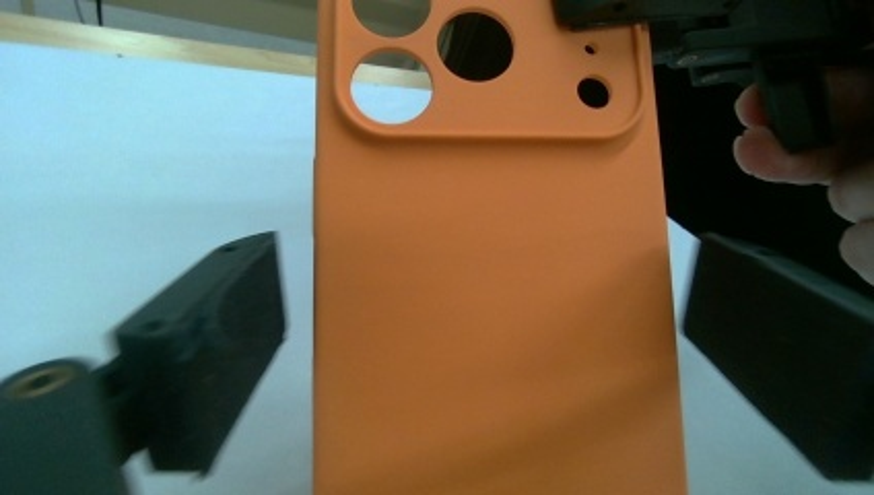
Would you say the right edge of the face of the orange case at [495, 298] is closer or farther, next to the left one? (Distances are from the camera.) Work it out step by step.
Normal (right, down, forward): x=0.10, y=-0.09, z=-0.99
Result: Farther

